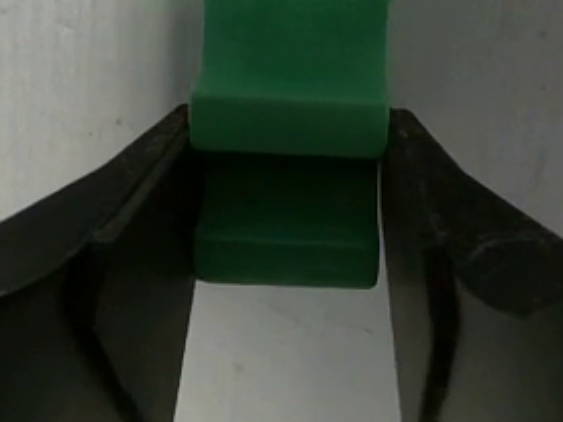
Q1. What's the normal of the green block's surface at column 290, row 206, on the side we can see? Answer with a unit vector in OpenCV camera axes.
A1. (-0.01, -0.37, -0.93)

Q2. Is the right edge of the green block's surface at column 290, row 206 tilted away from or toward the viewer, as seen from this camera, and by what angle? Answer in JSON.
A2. {"direction": "none", "degrees": 0}

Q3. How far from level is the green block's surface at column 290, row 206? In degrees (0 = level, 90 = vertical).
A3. 56°.

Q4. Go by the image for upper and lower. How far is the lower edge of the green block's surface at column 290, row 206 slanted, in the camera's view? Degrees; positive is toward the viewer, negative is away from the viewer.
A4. 22

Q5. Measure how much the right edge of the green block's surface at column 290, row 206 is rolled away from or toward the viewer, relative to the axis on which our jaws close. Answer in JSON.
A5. {"direction": "away", "degrees": 3}

